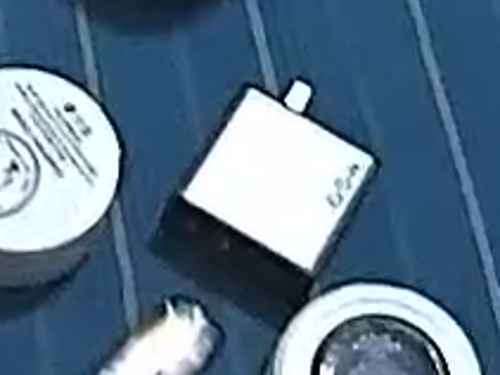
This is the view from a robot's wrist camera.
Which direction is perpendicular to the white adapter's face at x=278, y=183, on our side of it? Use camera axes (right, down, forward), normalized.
[0.20, -0.40, -0.90]
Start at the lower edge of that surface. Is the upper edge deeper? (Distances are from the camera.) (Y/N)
Y
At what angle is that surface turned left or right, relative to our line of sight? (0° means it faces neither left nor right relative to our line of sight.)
13 degrees right
